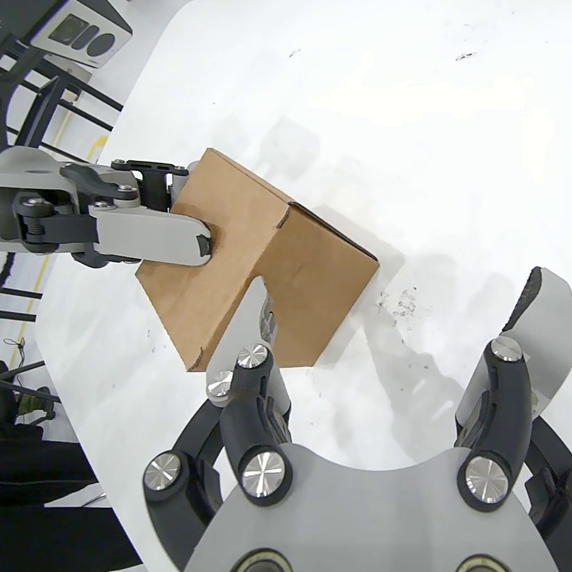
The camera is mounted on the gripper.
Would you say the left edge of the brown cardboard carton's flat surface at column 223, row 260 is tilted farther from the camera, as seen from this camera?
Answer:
Yes.
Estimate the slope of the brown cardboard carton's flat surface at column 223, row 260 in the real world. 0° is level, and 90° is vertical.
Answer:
1°.
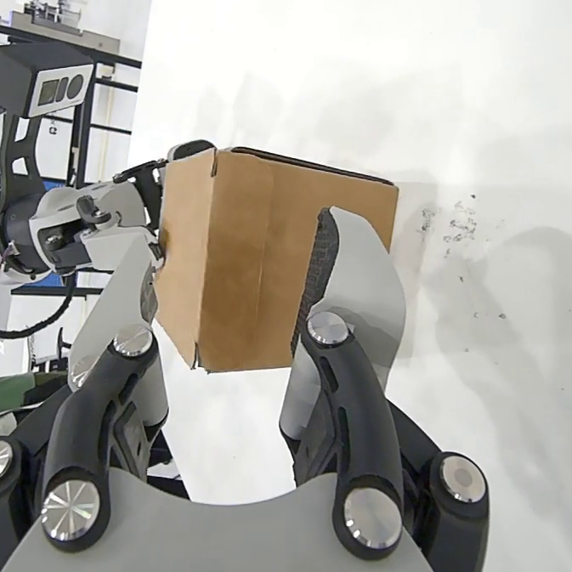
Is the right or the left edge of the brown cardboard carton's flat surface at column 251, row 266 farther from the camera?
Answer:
Right.
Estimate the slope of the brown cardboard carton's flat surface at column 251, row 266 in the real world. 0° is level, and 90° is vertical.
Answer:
80°.
